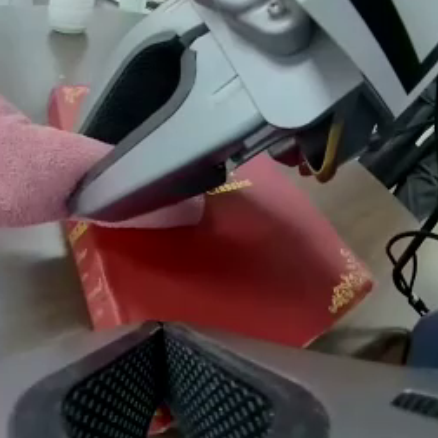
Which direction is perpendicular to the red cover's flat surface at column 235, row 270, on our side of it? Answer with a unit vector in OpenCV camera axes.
x=0.34, y=-0.64, z=-0.69

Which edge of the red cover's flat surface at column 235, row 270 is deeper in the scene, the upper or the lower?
upper

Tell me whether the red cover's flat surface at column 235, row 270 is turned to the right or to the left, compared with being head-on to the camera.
right

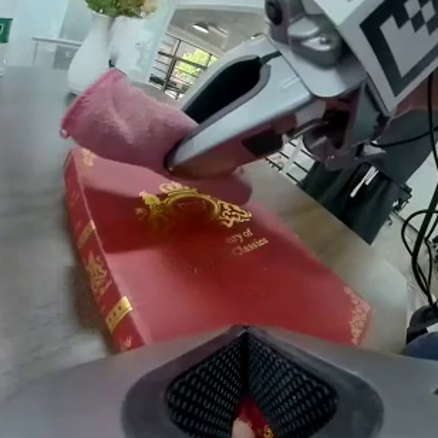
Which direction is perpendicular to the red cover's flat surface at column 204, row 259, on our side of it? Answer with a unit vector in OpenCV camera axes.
x=0.35, y=-0.75, z=-0.56

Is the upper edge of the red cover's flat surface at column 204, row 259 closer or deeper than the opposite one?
deeper

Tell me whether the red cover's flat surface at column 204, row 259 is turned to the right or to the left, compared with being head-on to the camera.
right

